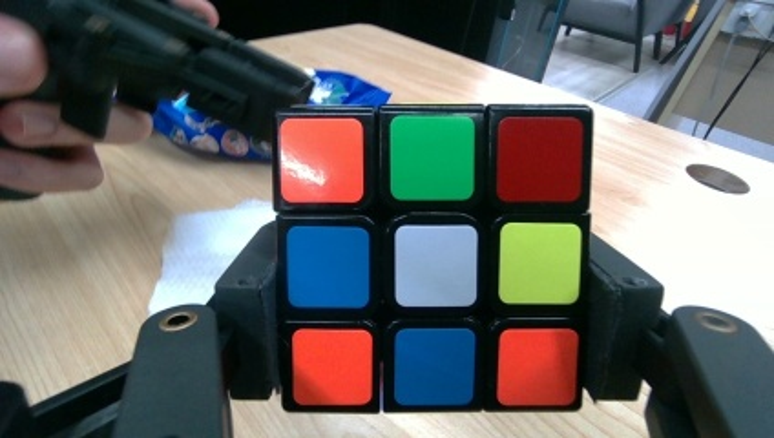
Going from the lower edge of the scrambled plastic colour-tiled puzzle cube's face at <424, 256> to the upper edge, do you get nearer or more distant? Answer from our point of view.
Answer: nearer
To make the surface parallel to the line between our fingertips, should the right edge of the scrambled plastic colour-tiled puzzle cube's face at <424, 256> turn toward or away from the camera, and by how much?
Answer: 0°
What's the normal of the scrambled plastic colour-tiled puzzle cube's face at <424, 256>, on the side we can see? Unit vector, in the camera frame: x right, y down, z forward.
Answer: (0.00, 0.13, -0.99)
